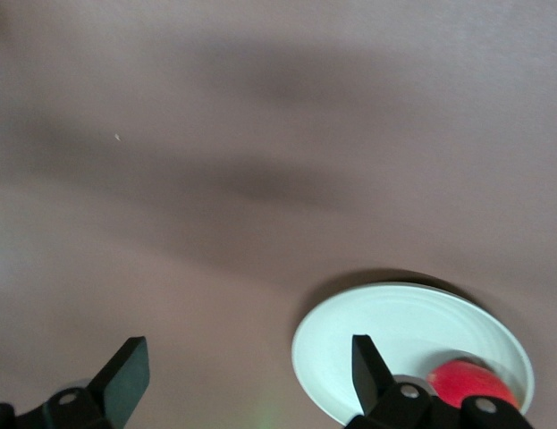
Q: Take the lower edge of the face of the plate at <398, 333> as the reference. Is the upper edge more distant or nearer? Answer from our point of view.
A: nearer
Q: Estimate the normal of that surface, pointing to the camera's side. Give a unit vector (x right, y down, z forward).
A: x=-0.27, y=0.41, z=-0.87
